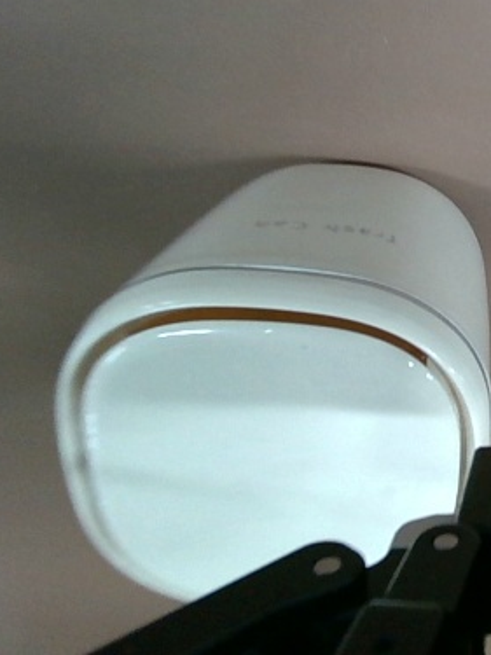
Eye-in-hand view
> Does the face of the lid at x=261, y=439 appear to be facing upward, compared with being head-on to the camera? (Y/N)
N
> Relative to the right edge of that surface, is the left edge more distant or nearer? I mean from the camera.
More distant
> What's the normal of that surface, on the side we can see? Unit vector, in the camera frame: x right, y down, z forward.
(-0.31, 0.50, -0.81)
